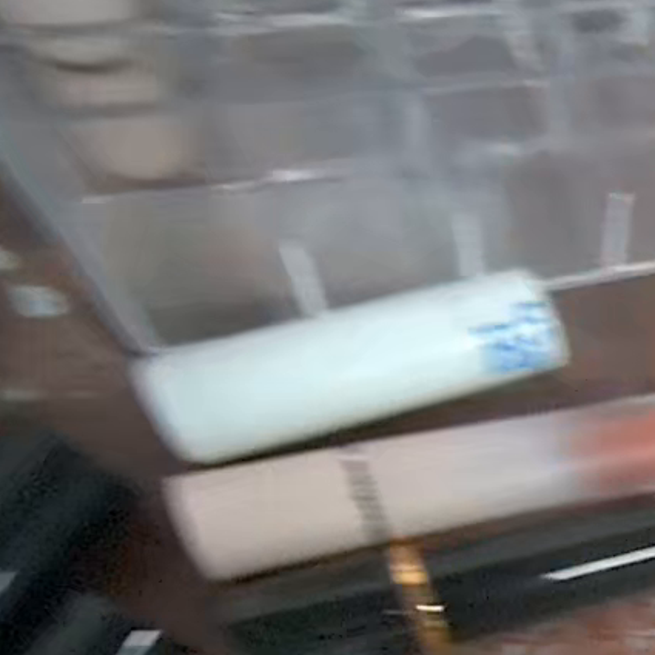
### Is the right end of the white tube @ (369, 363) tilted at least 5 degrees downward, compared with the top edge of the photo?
No.

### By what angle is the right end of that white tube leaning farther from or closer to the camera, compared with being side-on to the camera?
2 degrees farther.

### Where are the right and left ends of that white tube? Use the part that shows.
(555, 310) and (154, 424)

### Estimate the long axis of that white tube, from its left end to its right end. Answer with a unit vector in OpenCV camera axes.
x=0.93, y=-0.36, z=0.02

